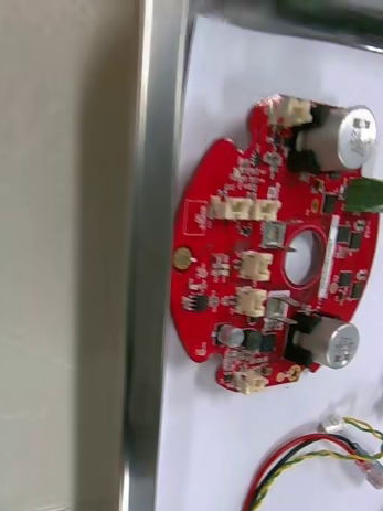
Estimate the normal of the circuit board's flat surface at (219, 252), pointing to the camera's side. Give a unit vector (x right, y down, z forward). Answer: (0.52, 0.09, -0.85)
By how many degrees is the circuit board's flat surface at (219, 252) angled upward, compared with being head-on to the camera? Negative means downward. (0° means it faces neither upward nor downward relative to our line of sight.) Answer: -6
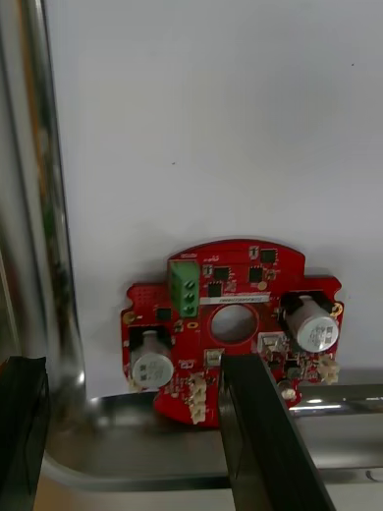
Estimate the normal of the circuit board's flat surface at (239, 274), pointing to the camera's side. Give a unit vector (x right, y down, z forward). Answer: (0.16, 0.42, -0.89)
